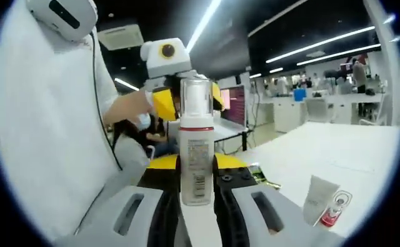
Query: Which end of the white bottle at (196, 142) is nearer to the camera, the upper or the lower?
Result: The upper end
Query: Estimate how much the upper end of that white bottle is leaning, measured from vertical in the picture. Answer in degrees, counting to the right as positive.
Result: 0
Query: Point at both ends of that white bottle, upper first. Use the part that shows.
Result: (196, 79) and (196, 205)
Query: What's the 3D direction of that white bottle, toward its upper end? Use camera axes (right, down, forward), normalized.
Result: x=0.00, y=-0.99, z=-0.11
